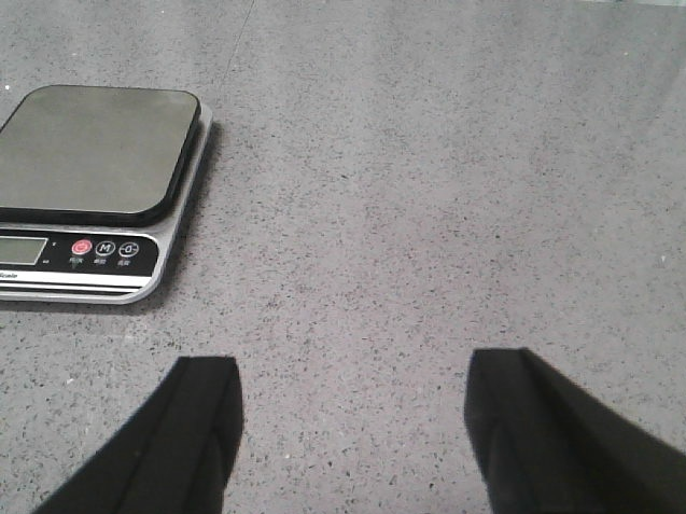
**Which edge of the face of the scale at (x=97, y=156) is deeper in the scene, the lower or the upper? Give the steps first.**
Normal (right, down, forward): x=0.04, y=-0.64, z=-0.77
Result: the upper edge

